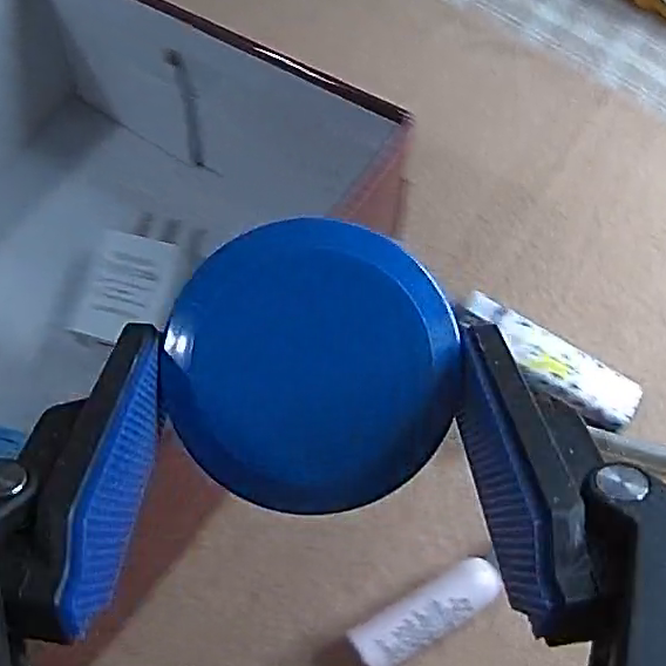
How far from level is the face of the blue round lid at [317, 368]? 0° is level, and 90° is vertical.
21 deg
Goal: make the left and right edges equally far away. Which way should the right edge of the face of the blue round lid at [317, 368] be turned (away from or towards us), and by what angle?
0 deg
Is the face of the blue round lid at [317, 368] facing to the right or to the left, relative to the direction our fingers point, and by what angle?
1 deg left
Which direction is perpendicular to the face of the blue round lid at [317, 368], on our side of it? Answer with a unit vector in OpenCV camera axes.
x=0.02, y=-0.03, z=-1.00
